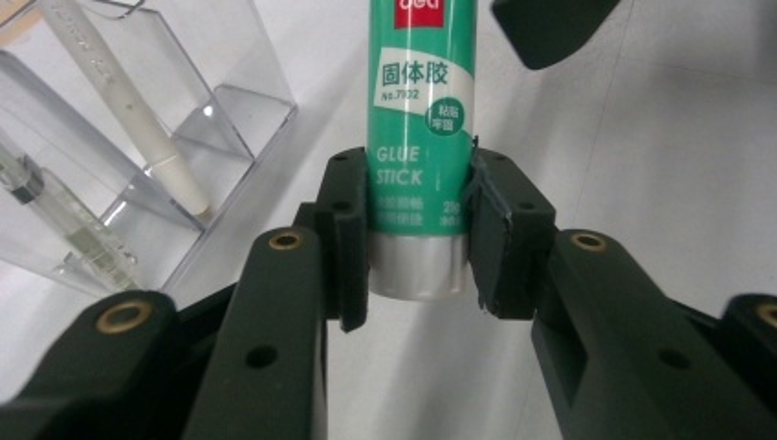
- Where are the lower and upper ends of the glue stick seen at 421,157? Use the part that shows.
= 418,299 and 424,0
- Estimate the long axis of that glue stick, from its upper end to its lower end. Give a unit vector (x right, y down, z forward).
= x=-0.02, y=1.00, z=0.08
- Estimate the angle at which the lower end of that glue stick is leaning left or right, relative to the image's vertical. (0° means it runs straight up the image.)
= 1 deg left.
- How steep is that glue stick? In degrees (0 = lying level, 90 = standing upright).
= 34 deg.
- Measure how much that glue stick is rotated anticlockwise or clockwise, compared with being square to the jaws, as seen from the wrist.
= 1 deg clockwise.
